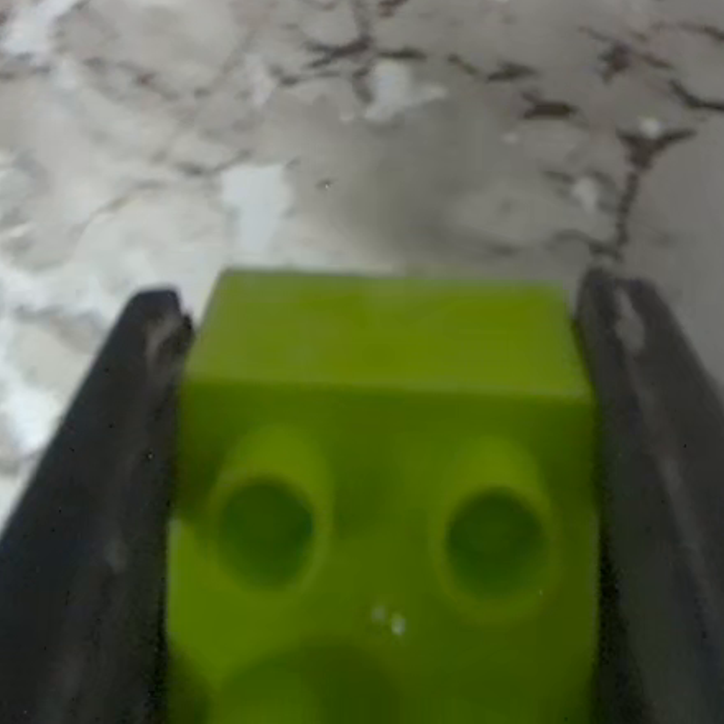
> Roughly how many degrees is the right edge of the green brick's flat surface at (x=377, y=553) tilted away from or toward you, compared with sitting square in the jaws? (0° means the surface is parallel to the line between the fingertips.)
1 degree away from me
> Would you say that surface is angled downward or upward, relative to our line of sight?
Downward
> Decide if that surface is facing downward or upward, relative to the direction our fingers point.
Upward
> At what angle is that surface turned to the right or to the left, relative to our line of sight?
2 degrees to the right
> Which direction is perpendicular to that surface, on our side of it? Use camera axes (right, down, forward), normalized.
[0.01, 0.28, -0.96]
